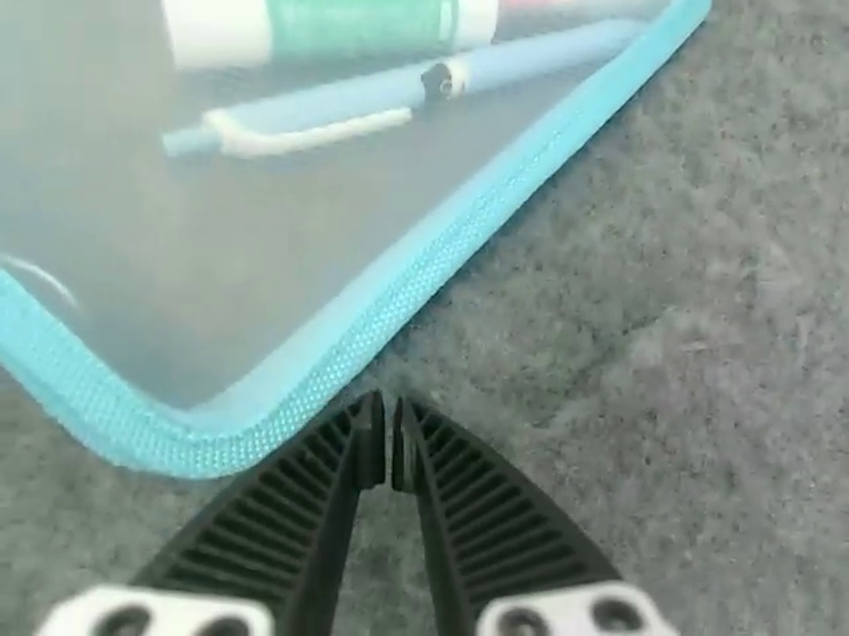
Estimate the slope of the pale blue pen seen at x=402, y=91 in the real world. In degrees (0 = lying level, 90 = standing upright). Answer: 1 deg
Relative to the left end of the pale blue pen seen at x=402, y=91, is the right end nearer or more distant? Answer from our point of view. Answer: More distant
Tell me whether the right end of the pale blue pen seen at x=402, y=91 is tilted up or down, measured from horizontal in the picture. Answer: Up
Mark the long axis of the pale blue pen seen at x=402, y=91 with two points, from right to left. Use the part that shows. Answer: x=645, y=26 and x=166, y=153
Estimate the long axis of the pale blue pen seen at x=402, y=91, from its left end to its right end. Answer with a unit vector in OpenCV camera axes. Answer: (0.88, -0.36, 0.31)
